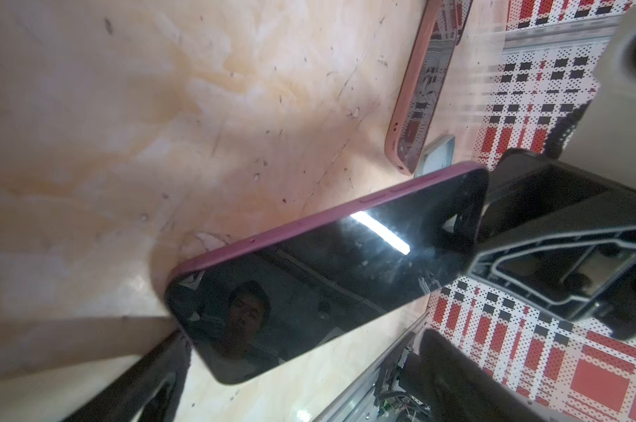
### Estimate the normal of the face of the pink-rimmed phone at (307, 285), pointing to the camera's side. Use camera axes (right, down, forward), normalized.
(0.35, 0.32, -0.88)

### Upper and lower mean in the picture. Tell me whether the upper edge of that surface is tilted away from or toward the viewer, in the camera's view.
Toward the viewer.

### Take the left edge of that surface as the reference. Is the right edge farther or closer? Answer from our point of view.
Farther.

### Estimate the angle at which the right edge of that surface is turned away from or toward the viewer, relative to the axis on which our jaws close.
17° away from the viewer.

